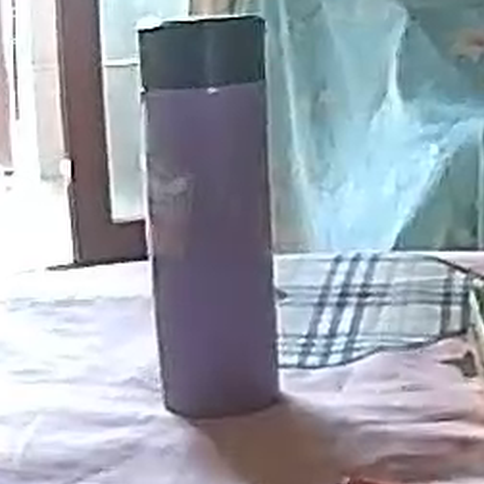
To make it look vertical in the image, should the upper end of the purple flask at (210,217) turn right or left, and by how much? turn it right by 2 degrees
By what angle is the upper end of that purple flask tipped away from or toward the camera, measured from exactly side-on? toward the camera by 9 degrees
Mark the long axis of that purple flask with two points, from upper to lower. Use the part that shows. (205,17) and (221,417)
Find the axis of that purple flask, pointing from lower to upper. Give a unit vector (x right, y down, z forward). x=-0.05, y=-0.98, z=-0.17
